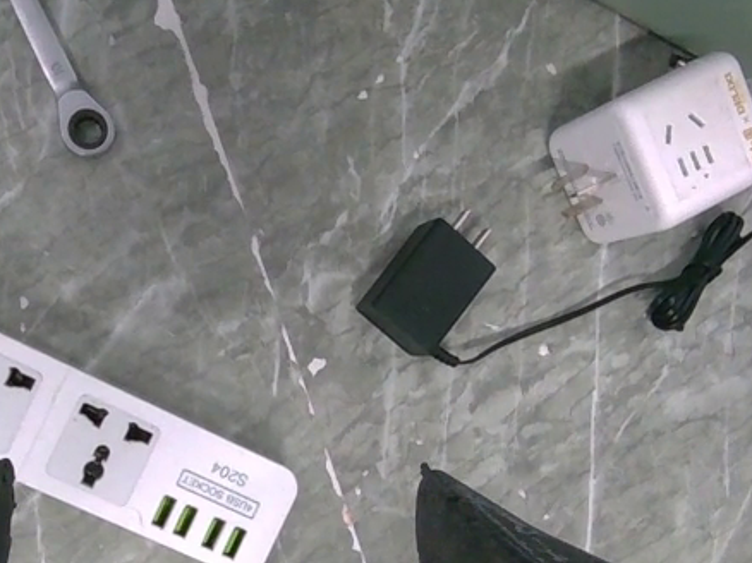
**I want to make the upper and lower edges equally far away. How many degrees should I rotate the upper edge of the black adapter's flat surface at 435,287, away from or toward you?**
Turn it 4° toward me.

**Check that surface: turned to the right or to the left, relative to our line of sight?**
Right.

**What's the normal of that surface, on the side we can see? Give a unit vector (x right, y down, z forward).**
x=0.35, y=-0.07, z=-0.94

